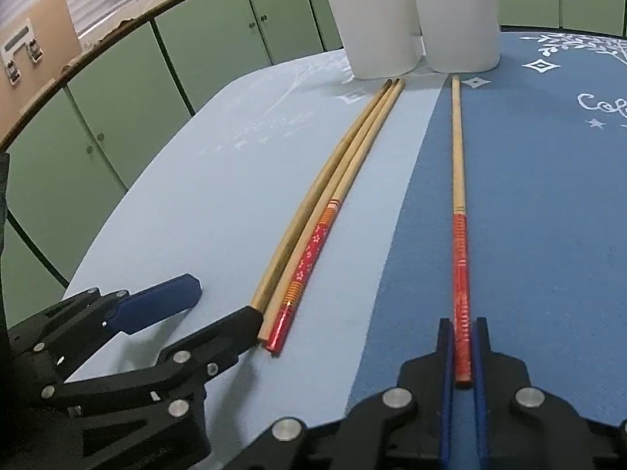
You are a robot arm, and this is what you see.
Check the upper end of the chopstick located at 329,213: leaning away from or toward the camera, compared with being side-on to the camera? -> Away from the camera.
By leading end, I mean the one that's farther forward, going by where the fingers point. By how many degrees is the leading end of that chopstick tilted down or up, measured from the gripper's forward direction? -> 37 degrees up.
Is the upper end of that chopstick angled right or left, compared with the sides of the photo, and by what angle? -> 26 degrees right.
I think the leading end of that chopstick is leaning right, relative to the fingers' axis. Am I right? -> Yep.
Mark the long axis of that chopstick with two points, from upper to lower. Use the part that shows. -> 402,79 and 271,354
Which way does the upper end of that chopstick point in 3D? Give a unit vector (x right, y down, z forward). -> [0.37, -0.77, 0.52]
